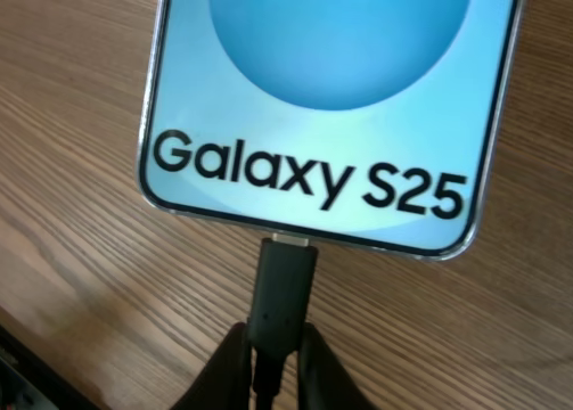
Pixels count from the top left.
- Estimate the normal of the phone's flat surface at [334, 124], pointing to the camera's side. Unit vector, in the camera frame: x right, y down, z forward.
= x=-0.10, y=0.06, z=-0.99
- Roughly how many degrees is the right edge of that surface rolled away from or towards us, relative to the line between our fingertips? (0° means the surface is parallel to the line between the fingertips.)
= 7° towards us
